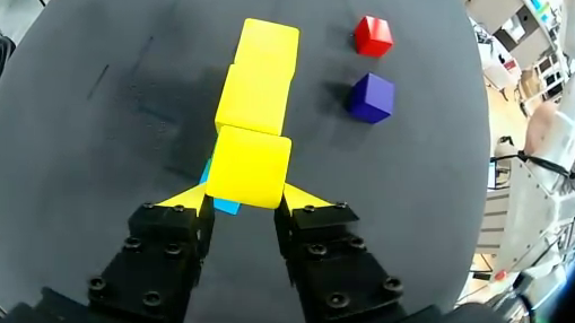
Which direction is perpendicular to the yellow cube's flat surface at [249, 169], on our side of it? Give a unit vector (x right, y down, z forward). x=0.12, y=-0.18, z=-0.98
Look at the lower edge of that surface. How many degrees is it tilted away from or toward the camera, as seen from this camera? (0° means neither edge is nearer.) 8° toward
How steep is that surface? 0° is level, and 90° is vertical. 7°
